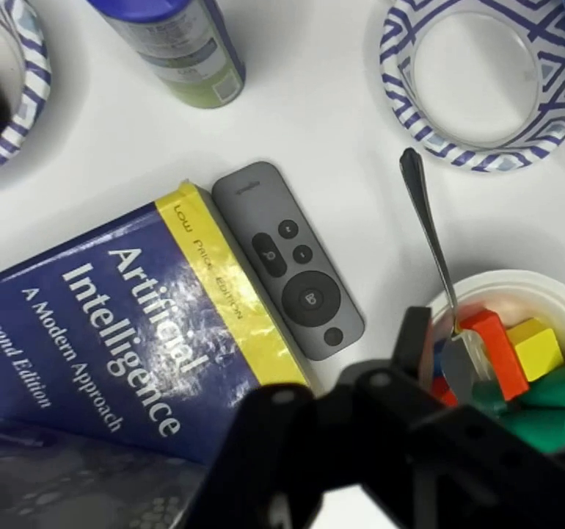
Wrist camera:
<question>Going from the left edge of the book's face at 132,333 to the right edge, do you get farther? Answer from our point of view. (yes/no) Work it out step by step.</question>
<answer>Normal (right, down, forward): (-0.11, 0.01, -0.99)
Result: No</answer>
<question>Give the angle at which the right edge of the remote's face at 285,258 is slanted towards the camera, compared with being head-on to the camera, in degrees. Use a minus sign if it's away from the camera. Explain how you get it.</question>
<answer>Normal (right, down, forward): (-0.08, -0.01, -1.00)
Result: 4</answer>
